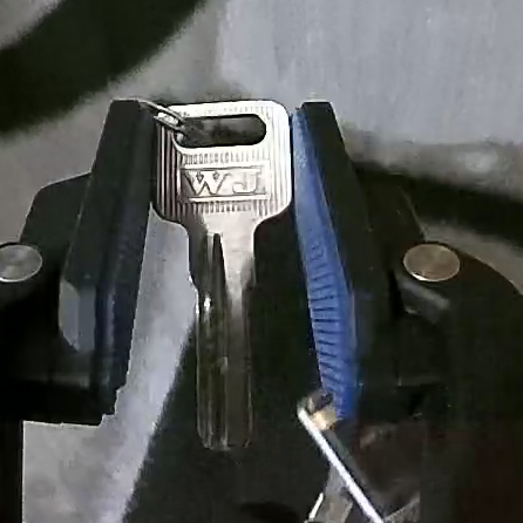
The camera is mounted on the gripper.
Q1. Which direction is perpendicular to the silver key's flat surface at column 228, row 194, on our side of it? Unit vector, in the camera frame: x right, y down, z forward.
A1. x=-0.07, y=-0.05, z=-1.00

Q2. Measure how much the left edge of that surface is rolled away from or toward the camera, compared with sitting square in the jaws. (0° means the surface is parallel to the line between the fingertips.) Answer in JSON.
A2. {"direction": "away", "degrees": 8}

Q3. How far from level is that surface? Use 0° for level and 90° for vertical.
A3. 13 deg

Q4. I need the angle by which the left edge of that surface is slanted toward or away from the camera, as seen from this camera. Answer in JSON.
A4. {"direction": "away", "degrees": 6}

